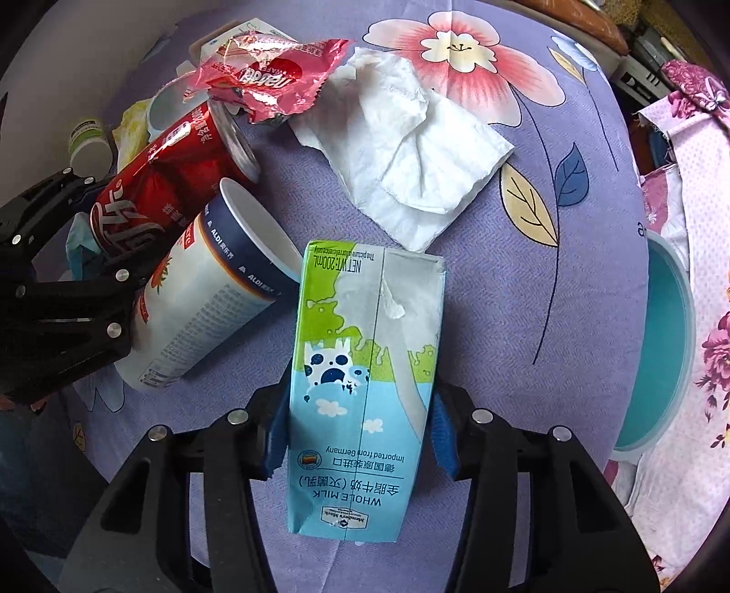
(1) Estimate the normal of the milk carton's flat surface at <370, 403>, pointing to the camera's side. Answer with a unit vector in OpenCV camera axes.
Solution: x=0.02, y=-0.09, z=-1.00
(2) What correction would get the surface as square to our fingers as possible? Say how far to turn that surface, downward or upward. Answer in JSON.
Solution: {"turn": "down", "degrees": 20}
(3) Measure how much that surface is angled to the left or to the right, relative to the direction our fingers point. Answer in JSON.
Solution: {"direction": "none", "degrees": 0}
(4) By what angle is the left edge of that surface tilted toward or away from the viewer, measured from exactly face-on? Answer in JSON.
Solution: {"direction": "toward", "degrees": 2}
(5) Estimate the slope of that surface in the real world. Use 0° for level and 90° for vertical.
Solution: 6°
